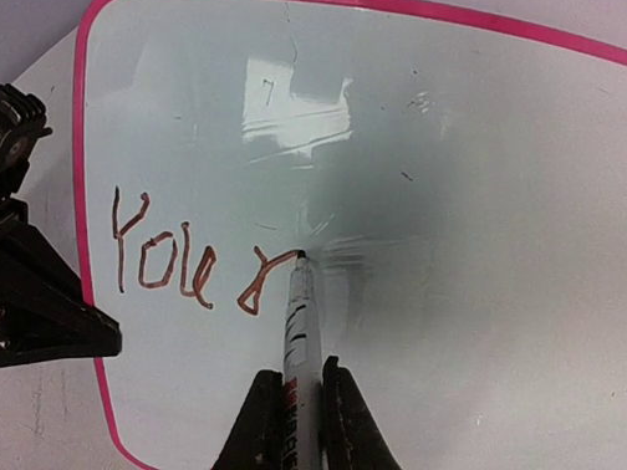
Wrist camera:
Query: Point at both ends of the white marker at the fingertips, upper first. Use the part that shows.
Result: (302, 251) and (303, 469)
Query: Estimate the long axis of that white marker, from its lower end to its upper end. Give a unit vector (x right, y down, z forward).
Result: x=-0.03, y=-0.29, z=0.96
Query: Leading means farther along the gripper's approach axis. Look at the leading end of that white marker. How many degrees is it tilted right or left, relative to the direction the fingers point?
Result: 0°
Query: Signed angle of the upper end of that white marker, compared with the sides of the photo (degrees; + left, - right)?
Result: 0
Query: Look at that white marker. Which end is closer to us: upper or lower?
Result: lower
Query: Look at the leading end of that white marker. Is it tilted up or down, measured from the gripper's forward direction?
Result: down
